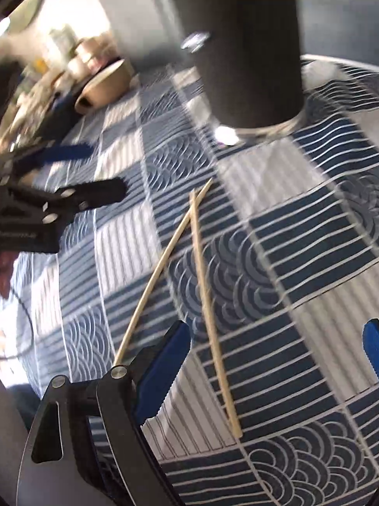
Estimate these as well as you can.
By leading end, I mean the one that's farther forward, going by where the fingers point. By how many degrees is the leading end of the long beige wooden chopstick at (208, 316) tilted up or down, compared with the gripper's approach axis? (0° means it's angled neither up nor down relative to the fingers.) up by 52°
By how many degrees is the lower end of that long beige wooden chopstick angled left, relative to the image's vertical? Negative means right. -11
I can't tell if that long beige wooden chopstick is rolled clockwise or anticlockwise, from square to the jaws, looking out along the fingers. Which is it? anticlockwise
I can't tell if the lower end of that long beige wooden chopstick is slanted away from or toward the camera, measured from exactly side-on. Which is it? toward the camera
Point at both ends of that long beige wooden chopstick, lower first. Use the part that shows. (240, 438) and (191, 190)
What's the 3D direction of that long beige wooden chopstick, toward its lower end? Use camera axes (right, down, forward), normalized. (0.11, 0.89, -0.45)
